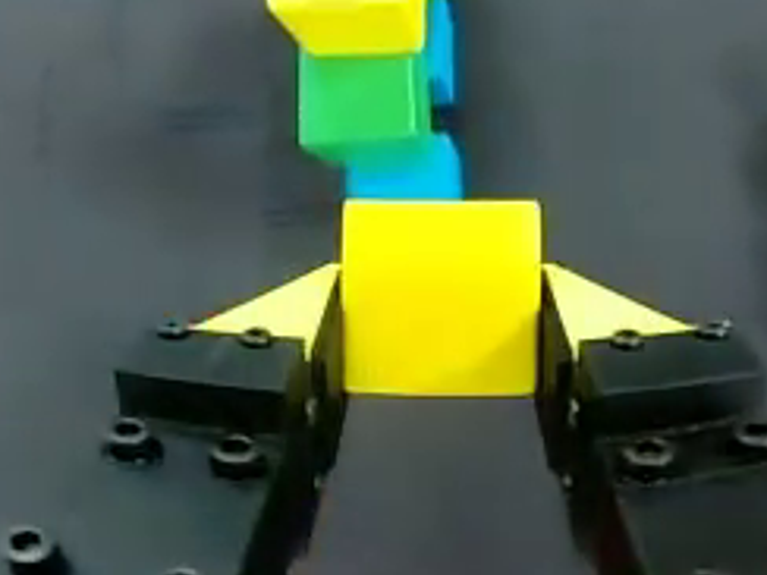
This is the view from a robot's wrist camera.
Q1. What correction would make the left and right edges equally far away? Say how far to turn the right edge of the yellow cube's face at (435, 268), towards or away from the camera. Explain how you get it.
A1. Normal (right, down, forward): [-0.10, -0.32, -0.94]
Result: Turn it away from the camera by 2°

